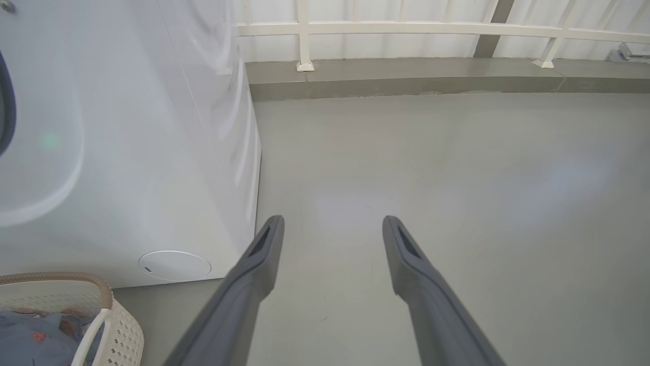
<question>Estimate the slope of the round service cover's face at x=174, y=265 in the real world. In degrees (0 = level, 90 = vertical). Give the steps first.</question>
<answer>Normal (right, down, forward): [0.13, 0.71, -0.69]
Up: [0.00, -0.72, -0.70]
Result: 89°.</answer>
